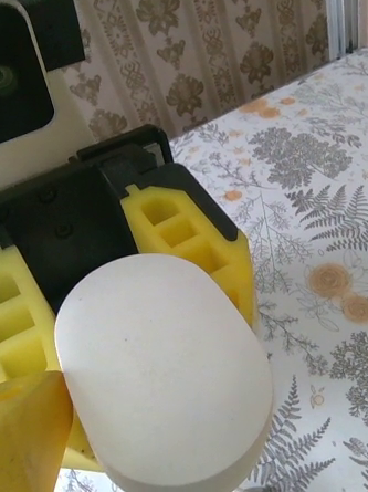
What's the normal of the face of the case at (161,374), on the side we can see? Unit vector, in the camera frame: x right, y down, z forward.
(-0.10, -0.67, -0.73)
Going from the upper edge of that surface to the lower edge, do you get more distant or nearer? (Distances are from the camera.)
nearer
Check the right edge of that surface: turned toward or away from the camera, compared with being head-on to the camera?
toward
